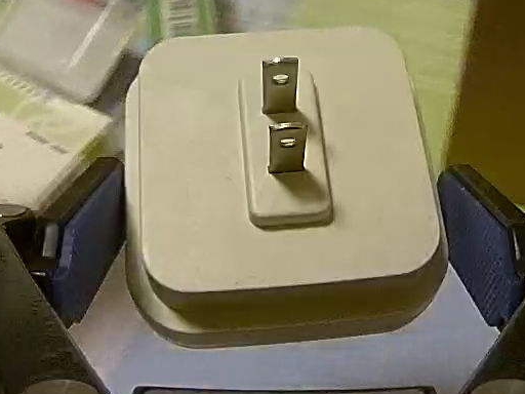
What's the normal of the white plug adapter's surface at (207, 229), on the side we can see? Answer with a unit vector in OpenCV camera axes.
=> [-0.02, -0.47, -0.88]
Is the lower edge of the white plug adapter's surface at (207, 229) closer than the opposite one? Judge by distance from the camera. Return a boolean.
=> true
